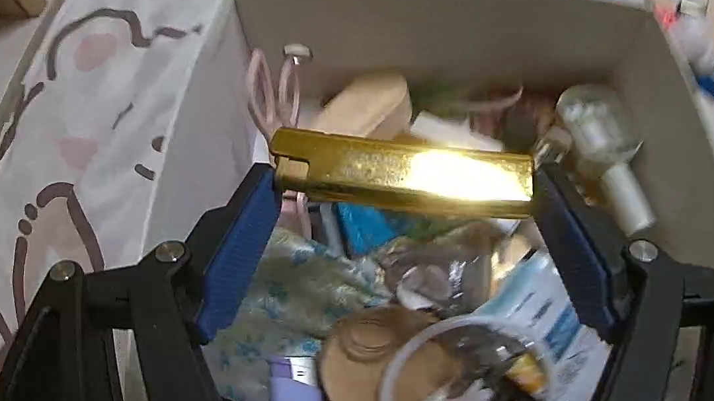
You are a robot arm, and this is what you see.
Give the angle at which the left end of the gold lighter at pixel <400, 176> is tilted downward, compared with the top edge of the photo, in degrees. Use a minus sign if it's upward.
-7
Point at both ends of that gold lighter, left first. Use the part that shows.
<267, 155> and <534, 188>
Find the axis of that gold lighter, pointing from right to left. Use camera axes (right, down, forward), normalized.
[-0.99, -0.14, 0.07]
